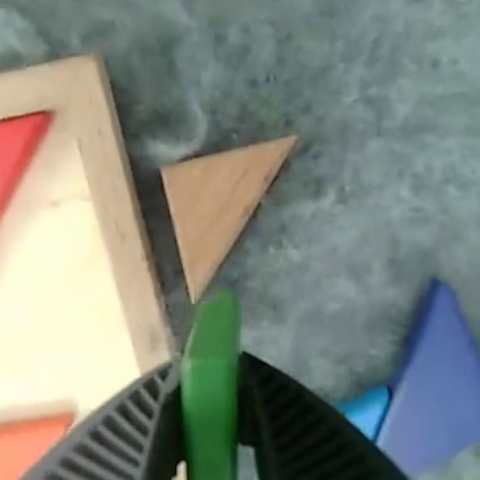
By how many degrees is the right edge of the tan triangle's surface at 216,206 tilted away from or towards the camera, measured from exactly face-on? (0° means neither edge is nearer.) 6 degrees towards
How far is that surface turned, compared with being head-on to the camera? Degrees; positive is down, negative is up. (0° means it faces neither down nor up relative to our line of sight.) 4
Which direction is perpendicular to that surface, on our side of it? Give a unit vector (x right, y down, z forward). x=-0.06, y=0.12, z=-0.99
